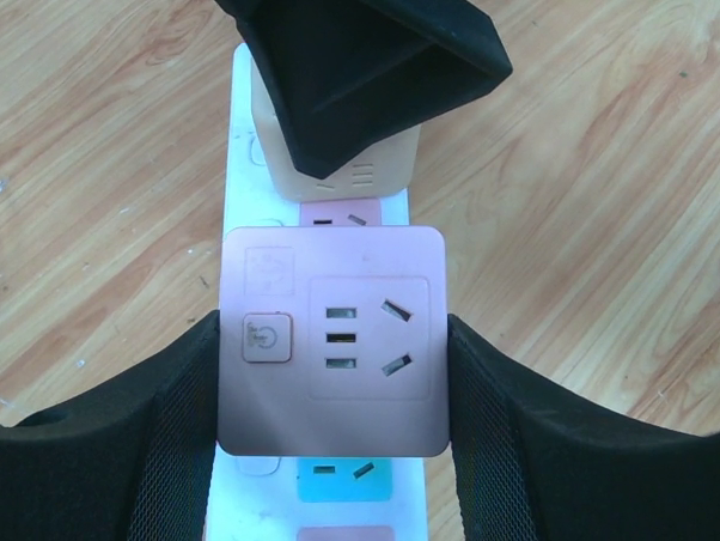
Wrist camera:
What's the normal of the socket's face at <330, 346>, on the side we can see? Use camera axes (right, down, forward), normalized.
[0.05, -0.25, -0.97]
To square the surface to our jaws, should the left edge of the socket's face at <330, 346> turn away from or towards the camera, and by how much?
Turn it away from the camera by 1°.
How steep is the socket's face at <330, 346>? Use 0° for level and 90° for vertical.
3°.
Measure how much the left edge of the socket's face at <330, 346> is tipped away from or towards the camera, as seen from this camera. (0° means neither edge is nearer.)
0°.
